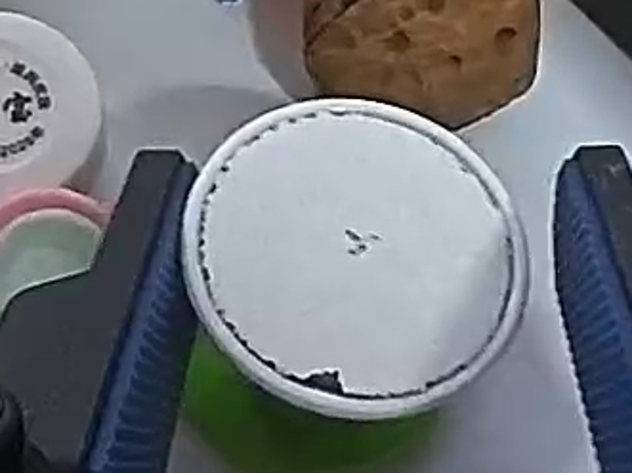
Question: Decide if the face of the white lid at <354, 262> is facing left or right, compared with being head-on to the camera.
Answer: right

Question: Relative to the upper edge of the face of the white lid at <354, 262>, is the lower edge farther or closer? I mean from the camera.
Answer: closer

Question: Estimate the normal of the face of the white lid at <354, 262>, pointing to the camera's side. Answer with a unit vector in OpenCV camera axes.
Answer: [0.11, -0.34, -0.93]

